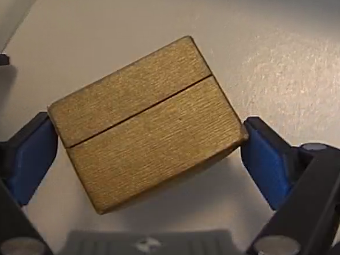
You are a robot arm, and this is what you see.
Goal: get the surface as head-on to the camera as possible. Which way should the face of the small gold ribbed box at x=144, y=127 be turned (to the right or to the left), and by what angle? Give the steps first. Normal (right, down, forward): (-0.06, -0.15, -0.99)
Result: turn it 6° right
